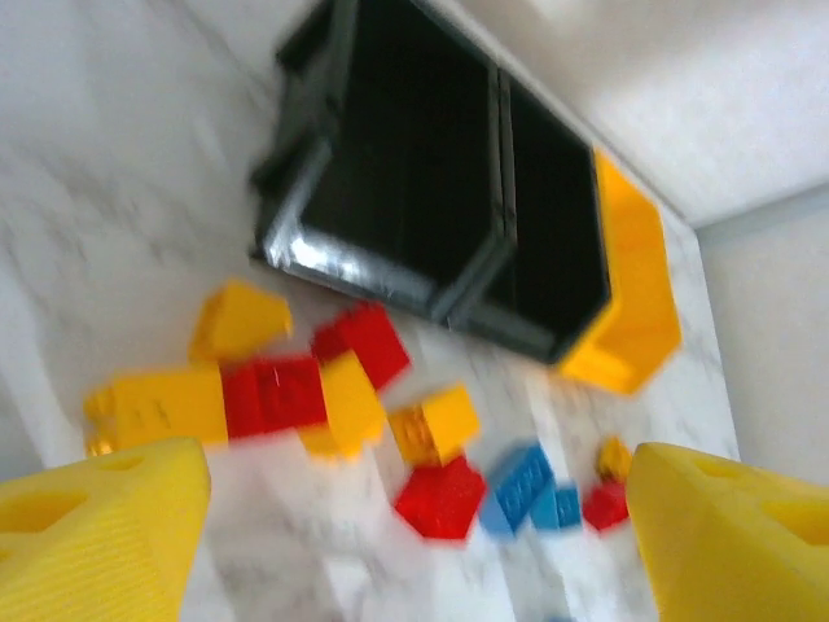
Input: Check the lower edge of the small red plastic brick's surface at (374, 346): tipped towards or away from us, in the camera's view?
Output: Towards
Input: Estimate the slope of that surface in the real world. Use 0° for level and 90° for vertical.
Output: 2°
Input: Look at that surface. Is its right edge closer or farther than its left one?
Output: Farther
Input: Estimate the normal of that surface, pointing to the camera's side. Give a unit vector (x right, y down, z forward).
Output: (0.64, -0.28, -0.71)
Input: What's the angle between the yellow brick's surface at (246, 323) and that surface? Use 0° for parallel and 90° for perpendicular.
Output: 1°
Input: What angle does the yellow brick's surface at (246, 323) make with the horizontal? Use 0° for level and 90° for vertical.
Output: 1°
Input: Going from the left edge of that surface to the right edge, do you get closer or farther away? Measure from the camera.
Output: Farther away
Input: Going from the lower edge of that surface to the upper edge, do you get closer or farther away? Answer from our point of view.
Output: Farther away
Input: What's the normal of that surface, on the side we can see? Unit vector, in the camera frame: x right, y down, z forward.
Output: (0.66, -0.27, -0.70)
